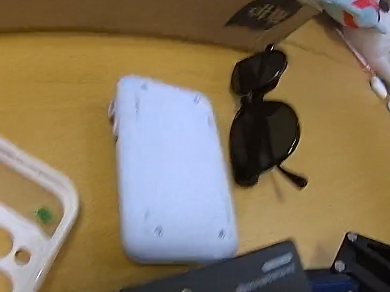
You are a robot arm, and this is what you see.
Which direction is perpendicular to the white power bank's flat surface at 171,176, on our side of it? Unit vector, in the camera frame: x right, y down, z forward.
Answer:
(0.47, -0.49, -0.73)
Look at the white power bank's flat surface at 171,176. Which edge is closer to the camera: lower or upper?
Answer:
lower
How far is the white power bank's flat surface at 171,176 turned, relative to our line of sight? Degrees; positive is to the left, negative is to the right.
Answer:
-27
